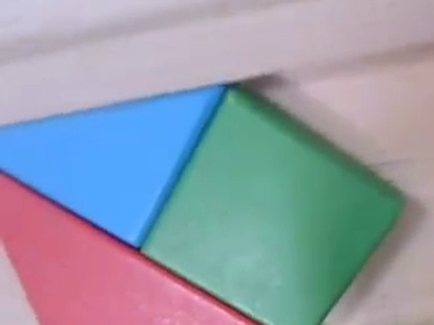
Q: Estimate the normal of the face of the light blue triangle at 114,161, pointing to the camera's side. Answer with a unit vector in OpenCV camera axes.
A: x=-0.33, y=0.20, z=-0.92
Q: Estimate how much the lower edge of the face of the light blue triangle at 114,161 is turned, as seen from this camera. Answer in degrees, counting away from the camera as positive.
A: 14
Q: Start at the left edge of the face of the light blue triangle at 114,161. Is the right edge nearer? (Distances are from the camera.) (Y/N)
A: Y
